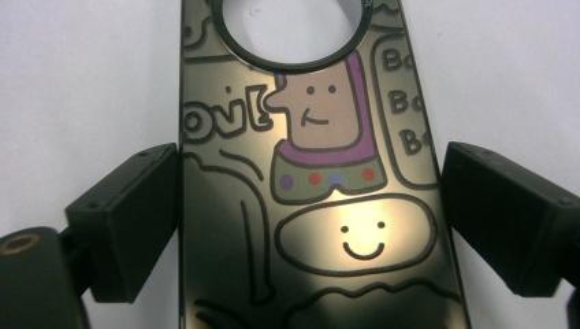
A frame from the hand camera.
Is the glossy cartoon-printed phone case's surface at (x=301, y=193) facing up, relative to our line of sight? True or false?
True.
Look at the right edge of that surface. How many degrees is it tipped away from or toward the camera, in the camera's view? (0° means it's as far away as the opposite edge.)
Away from the camera by 4 deg.
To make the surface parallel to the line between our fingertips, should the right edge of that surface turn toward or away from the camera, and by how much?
Turn it toward the camera by 1 deg.
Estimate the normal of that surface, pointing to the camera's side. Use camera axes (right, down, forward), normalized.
[0.03, -0.25, -0.97]
